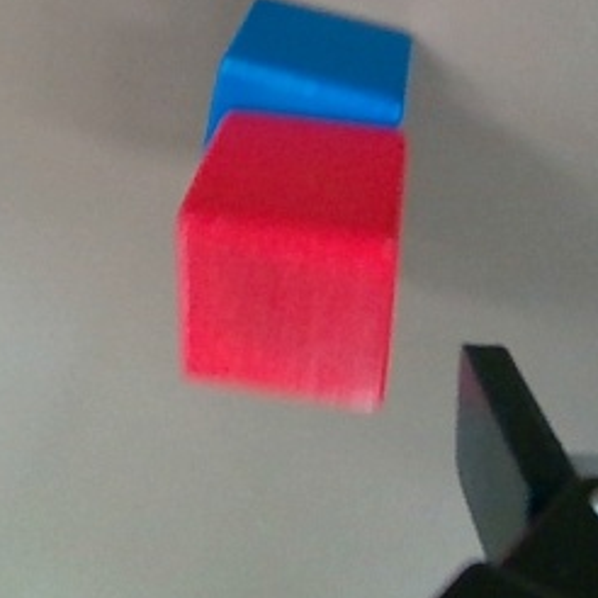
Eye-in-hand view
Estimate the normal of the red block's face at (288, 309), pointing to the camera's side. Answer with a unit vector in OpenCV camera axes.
x=-0.12, y=0.58, z=-0.80
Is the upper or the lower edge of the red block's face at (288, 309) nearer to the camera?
Upper.
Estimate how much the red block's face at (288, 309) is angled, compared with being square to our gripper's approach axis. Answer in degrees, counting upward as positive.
-13
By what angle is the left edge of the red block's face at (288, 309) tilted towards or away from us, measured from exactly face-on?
10 degrees away.
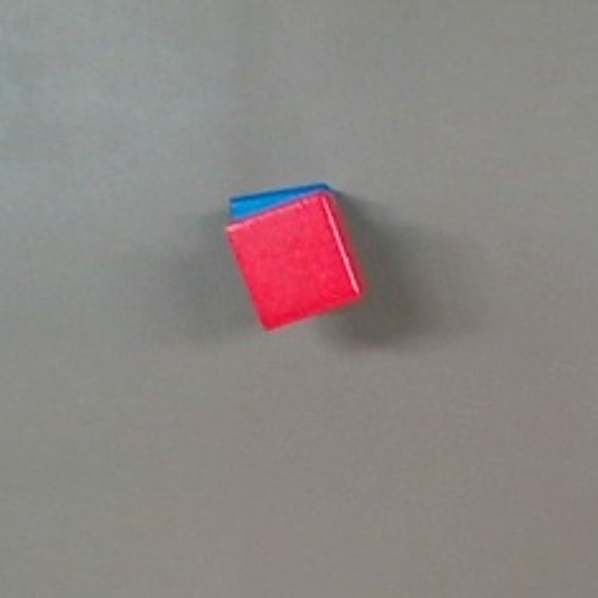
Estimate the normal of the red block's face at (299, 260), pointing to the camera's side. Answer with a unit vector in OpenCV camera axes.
x=-0.11, y=0.16, z=-0.98
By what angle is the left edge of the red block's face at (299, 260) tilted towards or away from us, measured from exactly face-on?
6 degrees away.
